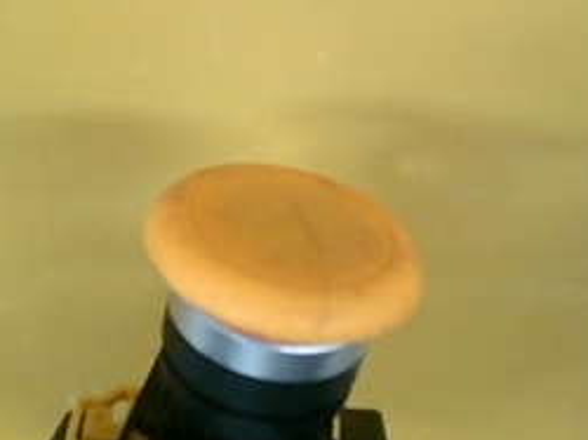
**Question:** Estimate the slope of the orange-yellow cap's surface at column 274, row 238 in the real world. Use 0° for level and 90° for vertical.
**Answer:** 81°

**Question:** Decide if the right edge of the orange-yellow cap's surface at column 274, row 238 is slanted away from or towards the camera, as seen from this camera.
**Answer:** away

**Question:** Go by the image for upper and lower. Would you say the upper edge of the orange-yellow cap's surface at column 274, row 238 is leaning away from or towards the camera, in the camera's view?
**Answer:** away

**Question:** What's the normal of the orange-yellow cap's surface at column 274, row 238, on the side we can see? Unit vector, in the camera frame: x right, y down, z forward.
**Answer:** x=0.16, y=-0.79, z=-0.60

